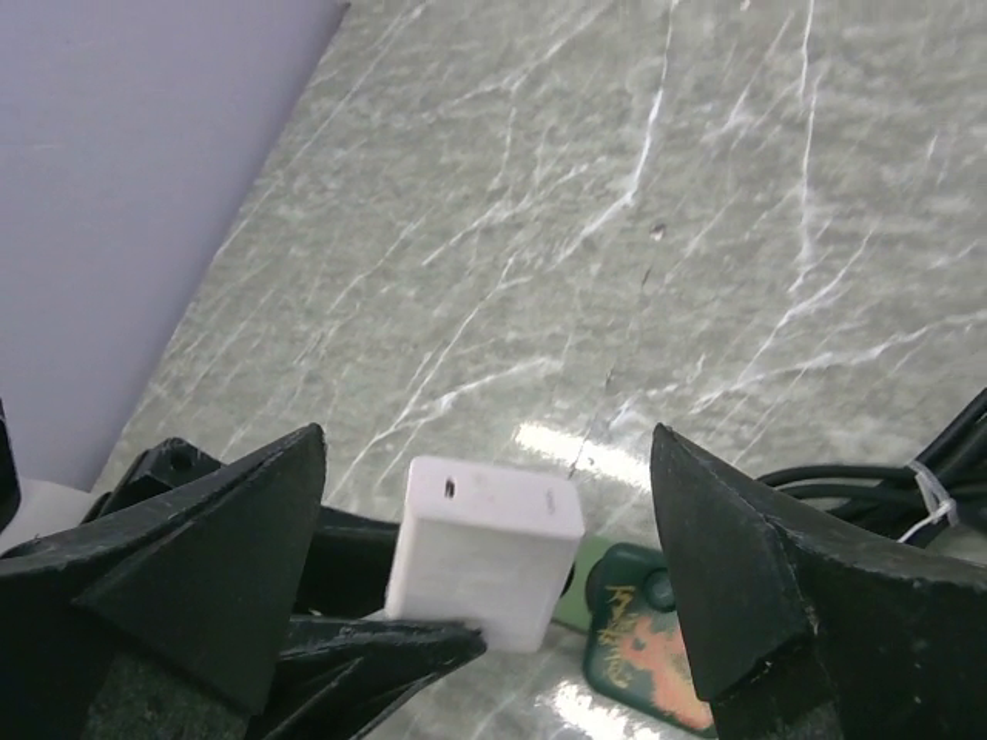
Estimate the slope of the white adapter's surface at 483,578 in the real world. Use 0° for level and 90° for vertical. 58 degrees
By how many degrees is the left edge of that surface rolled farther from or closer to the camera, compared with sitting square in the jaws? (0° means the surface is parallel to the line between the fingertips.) 1 degree closer
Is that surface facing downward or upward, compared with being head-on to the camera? down
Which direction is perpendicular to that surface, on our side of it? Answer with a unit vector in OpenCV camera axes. (0.00, 0.47, -0.88)
